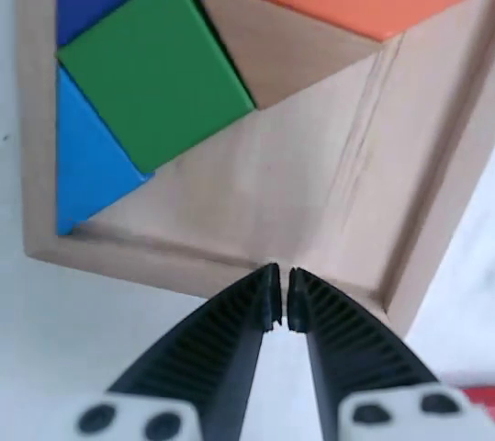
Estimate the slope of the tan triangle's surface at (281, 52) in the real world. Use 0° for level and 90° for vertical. 7 deg
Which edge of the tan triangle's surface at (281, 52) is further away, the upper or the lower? Lower
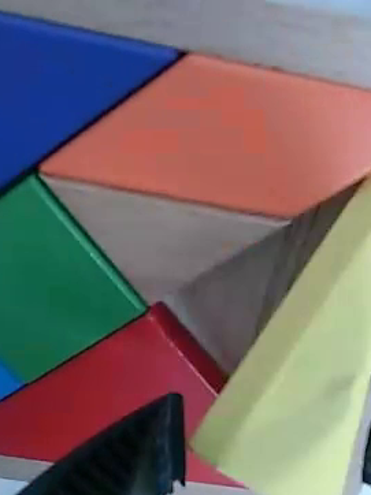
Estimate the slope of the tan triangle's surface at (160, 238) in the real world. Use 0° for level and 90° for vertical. 3 deg
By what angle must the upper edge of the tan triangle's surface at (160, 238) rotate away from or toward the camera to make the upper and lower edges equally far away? Turn it away from the camera by 30 deg
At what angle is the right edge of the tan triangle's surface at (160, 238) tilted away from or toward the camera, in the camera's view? Toward by 7 deg
